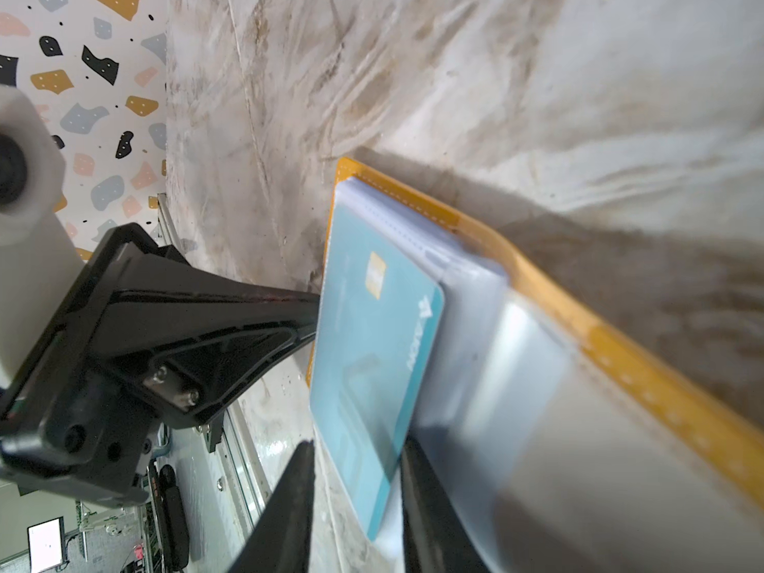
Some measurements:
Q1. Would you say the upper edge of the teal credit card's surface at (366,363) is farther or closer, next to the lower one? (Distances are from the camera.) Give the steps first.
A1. Normal (right, down, forward): [-0.82, 0.08, -0.57]
Result: Closer

